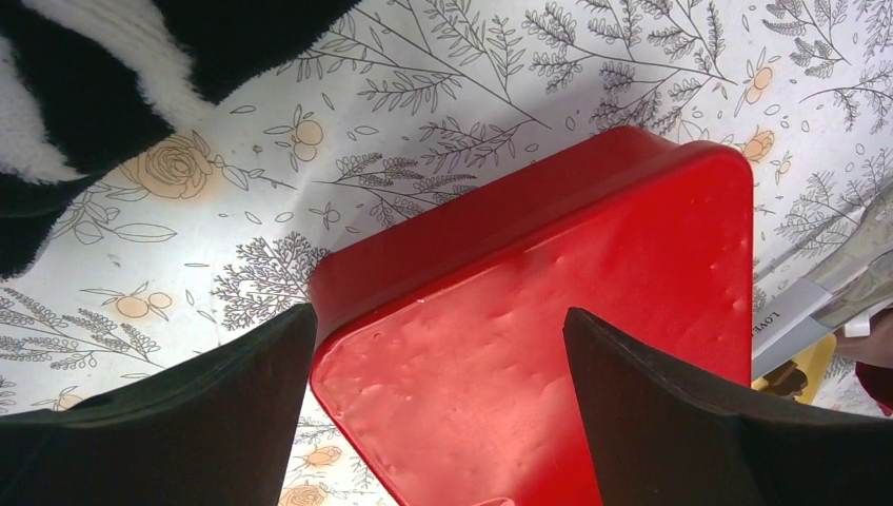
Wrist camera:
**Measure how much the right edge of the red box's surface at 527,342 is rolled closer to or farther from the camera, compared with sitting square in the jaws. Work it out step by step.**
Normal (right, down, forward): x=0.28, y=0.45, z=-0.85
Line between the fingertips: x=1.00, y=0.00, z=0.00
Result: 16 deg farther from the camera

